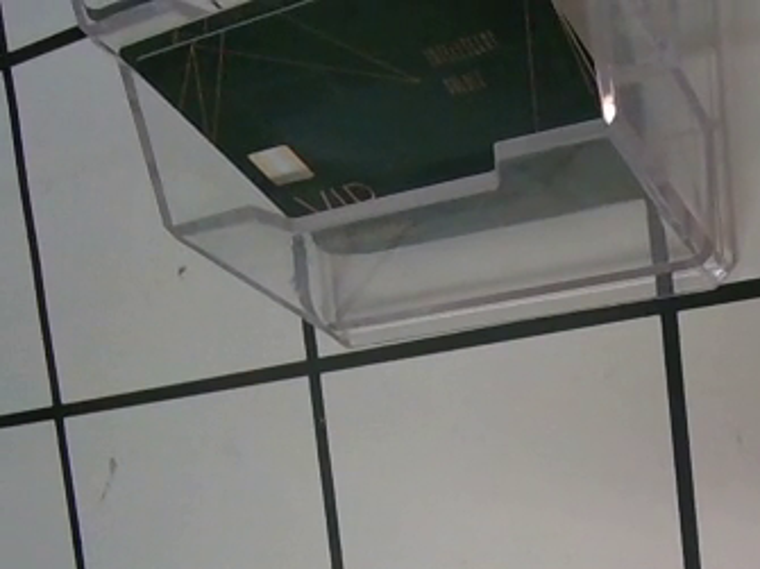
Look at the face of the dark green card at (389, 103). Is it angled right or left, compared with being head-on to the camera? Left.
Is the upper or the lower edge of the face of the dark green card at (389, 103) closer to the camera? Upper.
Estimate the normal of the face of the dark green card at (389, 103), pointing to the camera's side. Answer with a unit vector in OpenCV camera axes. (-0.29, 0.77, -0.57)
